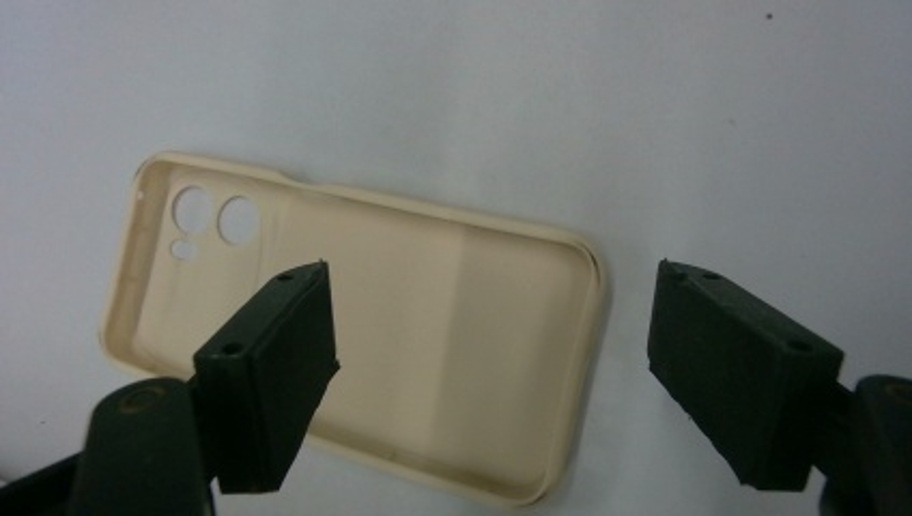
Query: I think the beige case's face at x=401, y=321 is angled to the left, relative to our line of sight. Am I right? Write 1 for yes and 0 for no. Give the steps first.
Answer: Normal (right, down, forward): x=-0.25, y=-0.05, z=-0.97
Result: 1
